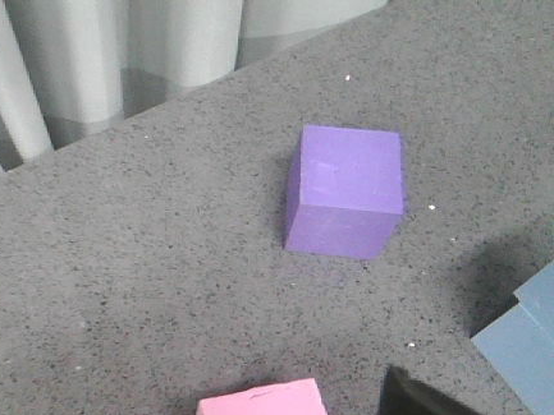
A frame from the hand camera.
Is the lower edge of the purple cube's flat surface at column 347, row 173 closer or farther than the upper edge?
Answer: Closer.
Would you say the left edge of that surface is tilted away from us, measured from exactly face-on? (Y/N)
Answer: N
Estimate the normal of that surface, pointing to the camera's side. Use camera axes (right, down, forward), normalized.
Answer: (0.15, -0.51, -0.85)
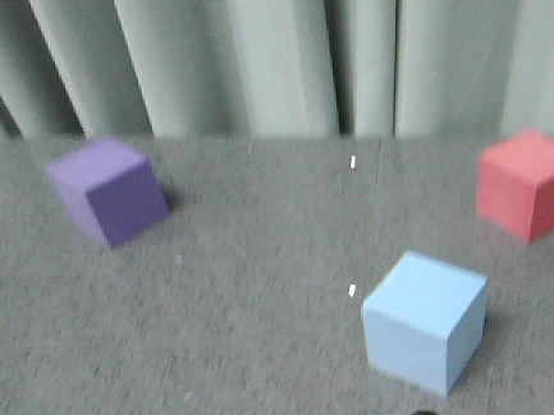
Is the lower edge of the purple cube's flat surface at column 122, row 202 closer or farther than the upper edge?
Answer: Farther.
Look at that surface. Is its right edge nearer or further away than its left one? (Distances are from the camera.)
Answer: Further away.
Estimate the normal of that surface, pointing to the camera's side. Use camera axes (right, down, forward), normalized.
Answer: (0.66, 0.35, -0.67)
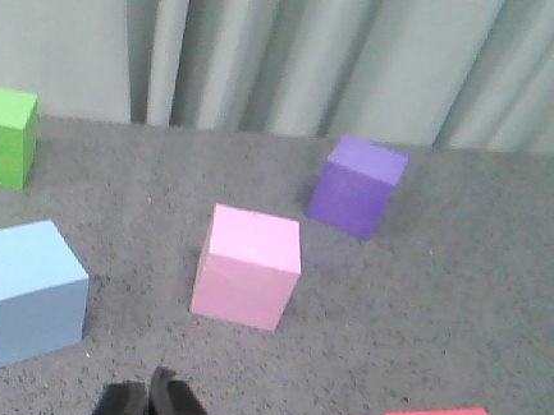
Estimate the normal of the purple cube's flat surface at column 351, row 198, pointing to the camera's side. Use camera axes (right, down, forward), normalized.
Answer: (-0.33, 0.45, -0.83)
